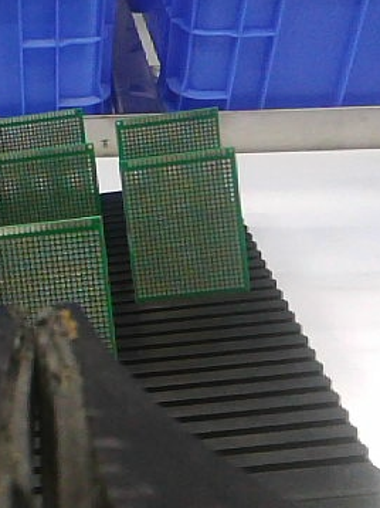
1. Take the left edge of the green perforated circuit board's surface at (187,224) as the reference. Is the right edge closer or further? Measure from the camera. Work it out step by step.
Normal (right, down, forward): (0.20, 0.18, -0.96)
Result: further
